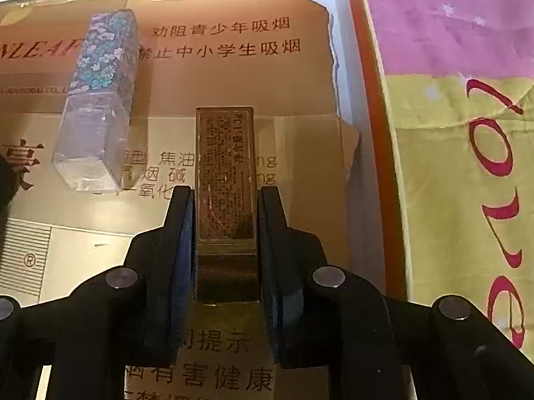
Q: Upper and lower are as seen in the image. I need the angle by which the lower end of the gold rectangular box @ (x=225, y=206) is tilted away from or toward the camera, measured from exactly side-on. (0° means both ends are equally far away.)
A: Toward by 13 degrees.
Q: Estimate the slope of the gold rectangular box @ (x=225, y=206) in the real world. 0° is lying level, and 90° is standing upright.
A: 10 degrees.
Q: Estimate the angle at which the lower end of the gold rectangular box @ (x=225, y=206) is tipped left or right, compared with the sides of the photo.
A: Left by 3 degrees.
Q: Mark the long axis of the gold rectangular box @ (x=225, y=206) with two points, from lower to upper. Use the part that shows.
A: (x=220, y=303) and (x=230, y=107)
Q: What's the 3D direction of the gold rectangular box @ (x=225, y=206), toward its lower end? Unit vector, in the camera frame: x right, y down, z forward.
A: [-0.01, 0.97, -0.23]
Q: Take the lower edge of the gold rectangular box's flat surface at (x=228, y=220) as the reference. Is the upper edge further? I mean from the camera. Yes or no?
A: Yes.
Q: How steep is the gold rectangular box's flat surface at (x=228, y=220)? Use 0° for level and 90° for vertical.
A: 11 degrees.
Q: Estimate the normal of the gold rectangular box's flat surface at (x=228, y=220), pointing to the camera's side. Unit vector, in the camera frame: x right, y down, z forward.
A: [-0.01, -0.21, -0.98]
